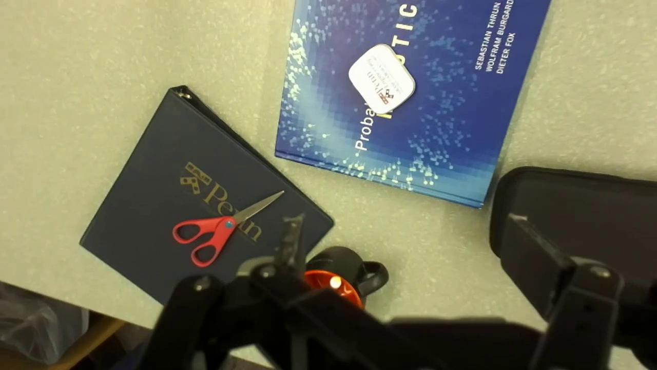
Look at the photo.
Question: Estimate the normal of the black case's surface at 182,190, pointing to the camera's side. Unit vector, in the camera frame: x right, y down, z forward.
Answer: (-0.15, 0.36, -0.92)

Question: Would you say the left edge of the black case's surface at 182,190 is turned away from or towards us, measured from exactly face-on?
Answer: away from us

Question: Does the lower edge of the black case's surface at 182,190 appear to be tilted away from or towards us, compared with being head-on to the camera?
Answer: away from us

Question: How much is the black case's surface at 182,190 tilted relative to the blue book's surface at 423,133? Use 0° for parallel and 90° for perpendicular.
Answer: 8 degrees

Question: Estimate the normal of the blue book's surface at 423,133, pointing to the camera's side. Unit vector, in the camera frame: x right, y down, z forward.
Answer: (-0.24, 0.26, -0.94)

